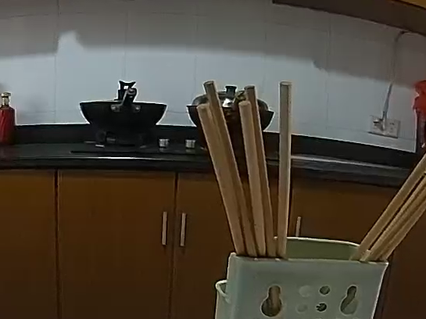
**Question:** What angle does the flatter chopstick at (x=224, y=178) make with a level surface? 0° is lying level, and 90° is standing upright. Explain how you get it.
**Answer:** Ends: lower (x=244, y=254); upper (x=202, y=103)
Axis, upper to lower (right, down, forward): (0.23, 0.84, 0.48)
Up: (0.07, -1.00, -0.06)
Result: 58°

